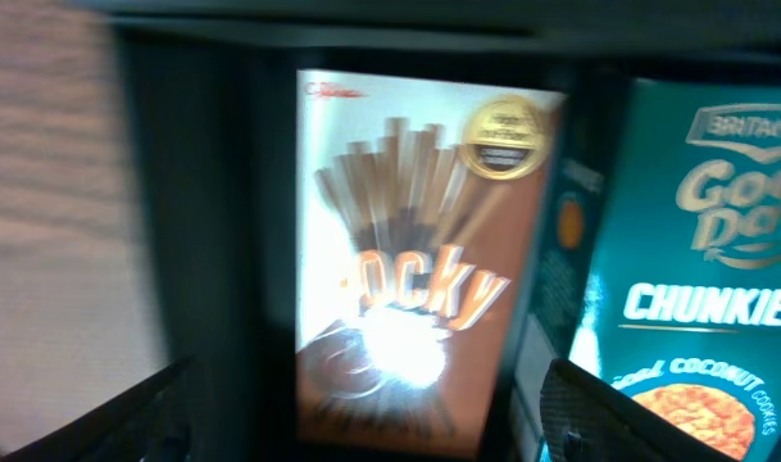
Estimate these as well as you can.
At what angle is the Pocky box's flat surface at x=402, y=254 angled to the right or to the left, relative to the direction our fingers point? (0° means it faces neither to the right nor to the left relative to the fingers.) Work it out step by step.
Normal (right, down, forward): [-0.04, 0.37, -0.93]
Fingers: [-0.03, -0.44, 0.90]
Result: Left by 4°
